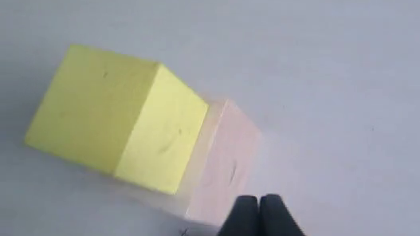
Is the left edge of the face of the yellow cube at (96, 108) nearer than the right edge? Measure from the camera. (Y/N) N
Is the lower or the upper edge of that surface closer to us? Lower.
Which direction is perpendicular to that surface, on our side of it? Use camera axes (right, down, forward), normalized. [-0.41, -0.29, -0.86]
